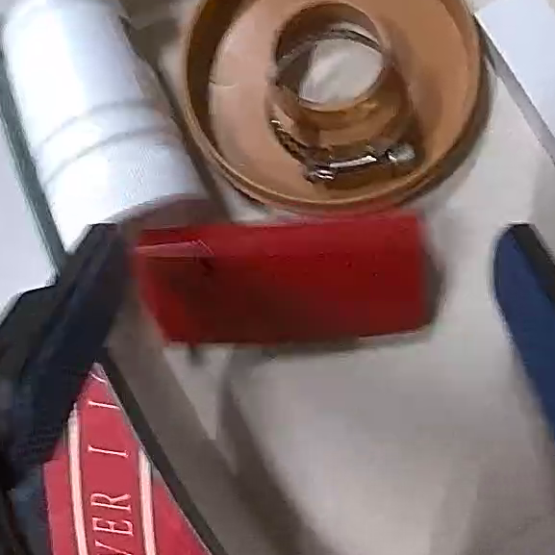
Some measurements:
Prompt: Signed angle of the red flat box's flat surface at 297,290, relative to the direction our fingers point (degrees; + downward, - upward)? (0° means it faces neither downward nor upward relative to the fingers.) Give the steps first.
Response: Normal (right, down, forward): (-0.01, 0.72, -0.70)
Fingers: (0.04, -0.56, 0.83)
Result: 11

